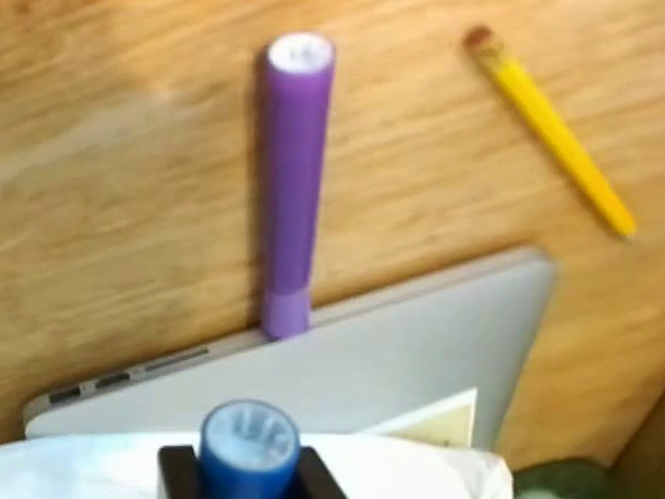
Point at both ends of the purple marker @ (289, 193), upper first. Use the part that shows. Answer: (297, 33) and (282, 340)
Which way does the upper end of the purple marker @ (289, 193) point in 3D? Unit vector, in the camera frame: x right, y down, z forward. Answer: (0.06, -0.67, -0.74)
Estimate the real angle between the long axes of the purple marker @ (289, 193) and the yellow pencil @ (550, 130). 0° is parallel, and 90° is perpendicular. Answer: 38°
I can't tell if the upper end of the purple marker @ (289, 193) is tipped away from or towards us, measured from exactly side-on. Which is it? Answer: Towards
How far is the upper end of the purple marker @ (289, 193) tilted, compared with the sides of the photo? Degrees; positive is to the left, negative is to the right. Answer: -3
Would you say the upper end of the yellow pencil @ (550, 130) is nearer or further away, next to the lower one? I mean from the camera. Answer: Nearer
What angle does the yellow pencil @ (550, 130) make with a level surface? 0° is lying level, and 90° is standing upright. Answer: 0°
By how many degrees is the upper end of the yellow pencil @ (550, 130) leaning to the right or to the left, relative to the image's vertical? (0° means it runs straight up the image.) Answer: 38° left
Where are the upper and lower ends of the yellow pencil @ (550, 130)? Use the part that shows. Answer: (470, 28) and (632, 234)
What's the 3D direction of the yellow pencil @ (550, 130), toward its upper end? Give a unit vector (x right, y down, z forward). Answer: (-0.54, -0.40, -0.74)
